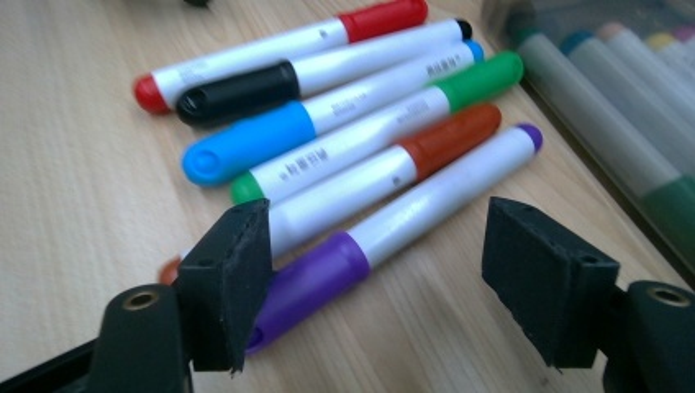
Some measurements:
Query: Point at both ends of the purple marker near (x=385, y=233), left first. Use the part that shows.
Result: (x=237, y=335) and (x=536, y=127)
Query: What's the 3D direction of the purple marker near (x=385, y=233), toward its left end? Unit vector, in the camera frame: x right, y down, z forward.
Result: (-0.80, 0.49, -0.35)
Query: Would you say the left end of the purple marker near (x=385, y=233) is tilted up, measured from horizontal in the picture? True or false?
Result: False
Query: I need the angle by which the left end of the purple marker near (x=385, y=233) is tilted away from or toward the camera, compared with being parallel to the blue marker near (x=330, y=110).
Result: 2 deg toward
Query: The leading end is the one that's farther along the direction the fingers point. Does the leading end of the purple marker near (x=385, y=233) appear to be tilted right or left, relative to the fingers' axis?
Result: Right
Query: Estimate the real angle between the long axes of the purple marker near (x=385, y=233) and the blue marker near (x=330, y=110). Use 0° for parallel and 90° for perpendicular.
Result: 4 deg
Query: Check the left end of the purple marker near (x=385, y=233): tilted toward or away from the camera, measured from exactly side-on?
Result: Toward
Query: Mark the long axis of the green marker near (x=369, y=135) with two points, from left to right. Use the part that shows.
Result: (x=233, y=201) and (x=521, y=62)
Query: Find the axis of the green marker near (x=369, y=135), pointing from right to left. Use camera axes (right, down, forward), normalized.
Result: (-0.84, 0.45, -0.31)
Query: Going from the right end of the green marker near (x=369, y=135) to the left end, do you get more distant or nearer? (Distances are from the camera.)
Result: Nearer
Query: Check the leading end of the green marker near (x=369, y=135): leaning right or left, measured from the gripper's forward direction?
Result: Right
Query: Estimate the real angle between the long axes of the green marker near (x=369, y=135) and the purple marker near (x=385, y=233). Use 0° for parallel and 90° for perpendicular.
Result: 4 deg
